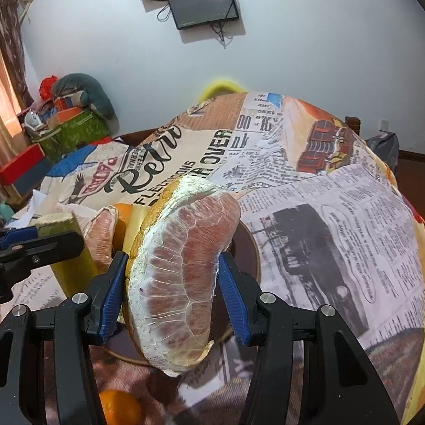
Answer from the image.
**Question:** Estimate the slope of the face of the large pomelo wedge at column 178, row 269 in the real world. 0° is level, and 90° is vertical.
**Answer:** 50°.

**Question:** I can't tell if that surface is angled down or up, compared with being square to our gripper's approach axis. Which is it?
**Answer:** Up.

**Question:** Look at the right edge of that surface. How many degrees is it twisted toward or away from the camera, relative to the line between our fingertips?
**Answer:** Away from the camera by 23°.

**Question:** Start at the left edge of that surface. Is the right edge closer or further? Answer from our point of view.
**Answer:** Further.

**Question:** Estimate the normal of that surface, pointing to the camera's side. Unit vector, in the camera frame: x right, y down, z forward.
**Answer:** x=0.55, y=-0.25, z=-0.79

